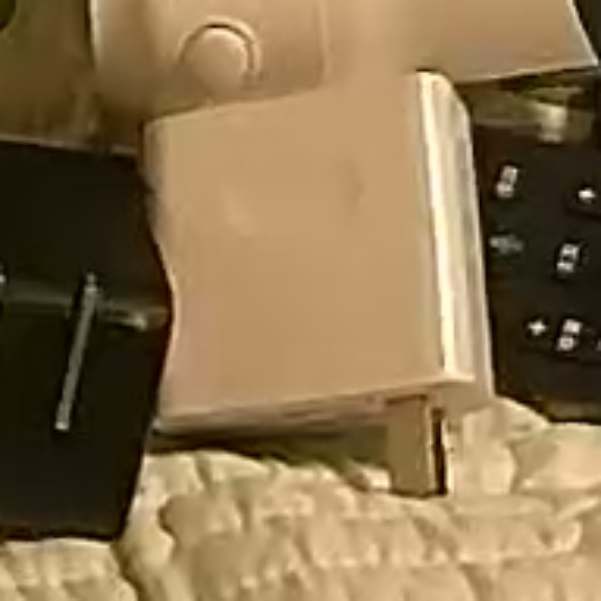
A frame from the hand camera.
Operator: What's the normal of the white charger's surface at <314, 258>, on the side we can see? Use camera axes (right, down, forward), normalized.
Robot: [-0.23, -0.22, -0.95]
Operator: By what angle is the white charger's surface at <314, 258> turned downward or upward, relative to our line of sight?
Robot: up by 14°
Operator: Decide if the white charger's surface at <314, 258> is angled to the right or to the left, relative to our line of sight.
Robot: left
